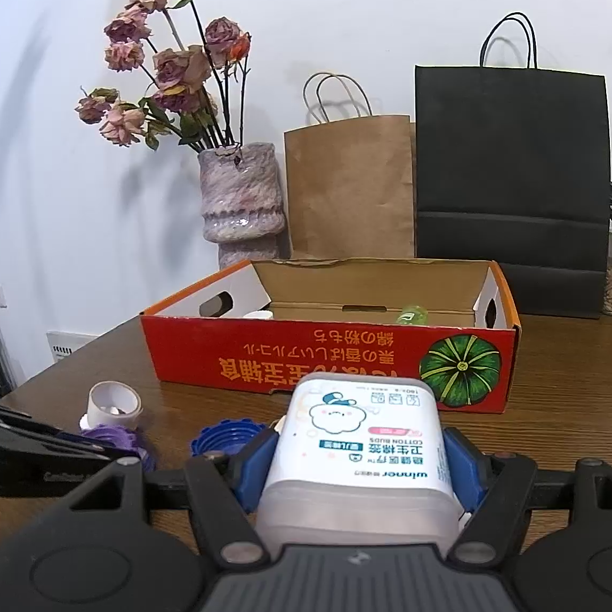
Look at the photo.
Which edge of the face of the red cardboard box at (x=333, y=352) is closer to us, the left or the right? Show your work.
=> Normal (right, down, forward): [-0.35, 0.36, -0.86]
Result: The right edge.
